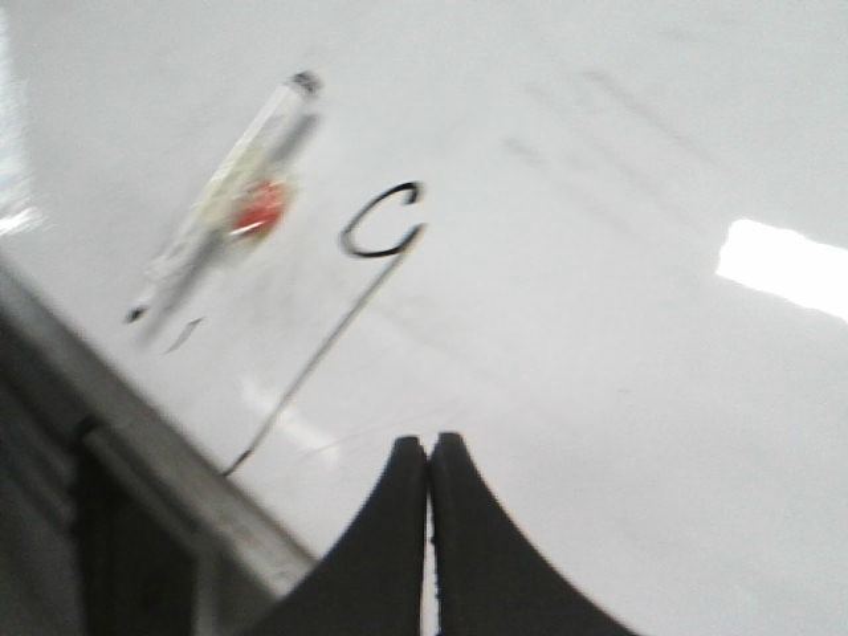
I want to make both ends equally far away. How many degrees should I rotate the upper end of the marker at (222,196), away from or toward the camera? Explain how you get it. Ends: upper (310,72); lower (130,323)
Axis, lower to upper (right, down, forward): (0.53, -0.84, 0.12)
Result: Turn it 6° toward the camera
